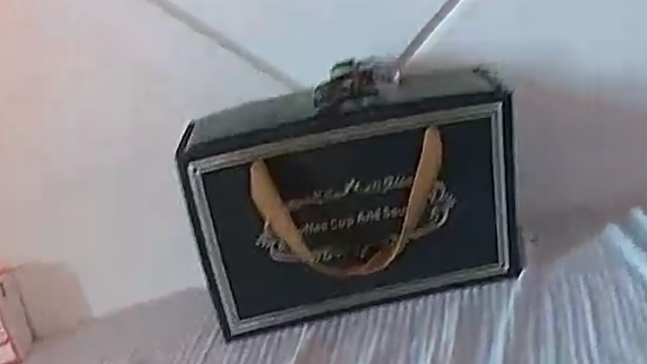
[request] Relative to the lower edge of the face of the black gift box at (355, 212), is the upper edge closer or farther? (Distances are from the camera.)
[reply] Closer.
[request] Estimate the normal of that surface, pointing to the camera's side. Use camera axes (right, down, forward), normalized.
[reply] (0.06, 0.32, -0.94)
